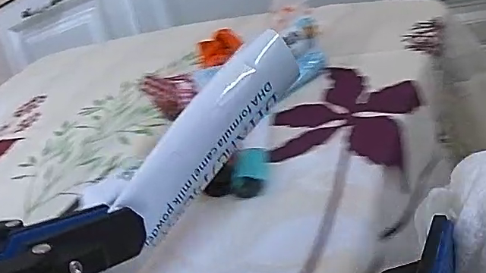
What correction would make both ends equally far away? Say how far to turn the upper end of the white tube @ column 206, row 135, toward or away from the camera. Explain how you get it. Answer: Ends: upper column 286, row 42; lower column 134, row 233
Axis, lower to upper (right, down, forward): [0.64, -0.75, 0.15]
Result: turn it toward the camera by 6°
